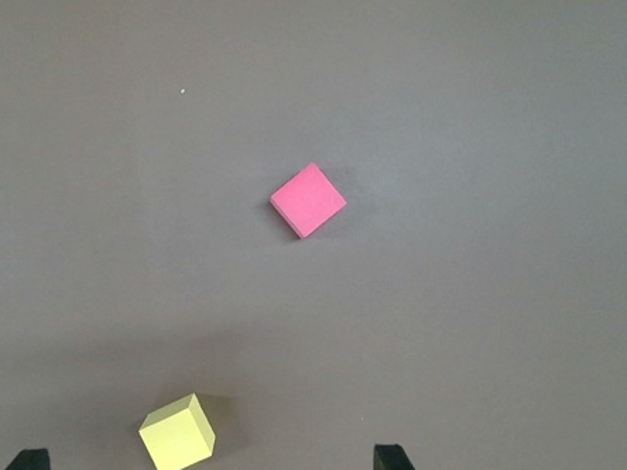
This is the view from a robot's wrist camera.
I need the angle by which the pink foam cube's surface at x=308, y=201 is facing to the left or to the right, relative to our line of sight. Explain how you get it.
Normal (right, down, forward): x=0.09, y=-0.04, z=-0.99
Result: Right by 5 degrees

